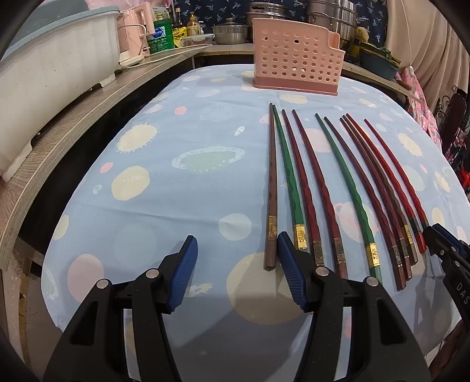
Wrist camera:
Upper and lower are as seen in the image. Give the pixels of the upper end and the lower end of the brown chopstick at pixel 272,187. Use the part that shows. 270,103 and 269,270
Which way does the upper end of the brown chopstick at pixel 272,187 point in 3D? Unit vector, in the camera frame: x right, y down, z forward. [0.14, -0.78, 0.61]
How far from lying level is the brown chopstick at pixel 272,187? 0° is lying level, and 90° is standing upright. 0°
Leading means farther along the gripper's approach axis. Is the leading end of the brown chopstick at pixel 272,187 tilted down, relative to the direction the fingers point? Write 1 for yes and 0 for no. 0
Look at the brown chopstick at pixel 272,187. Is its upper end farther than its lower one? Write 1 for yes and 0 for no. 1
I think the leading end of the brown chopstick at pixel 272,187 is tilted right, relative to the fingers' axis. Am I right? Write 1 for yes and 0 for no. 1
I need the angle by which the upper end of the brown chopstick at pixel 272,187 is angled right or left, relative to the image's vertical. 0°
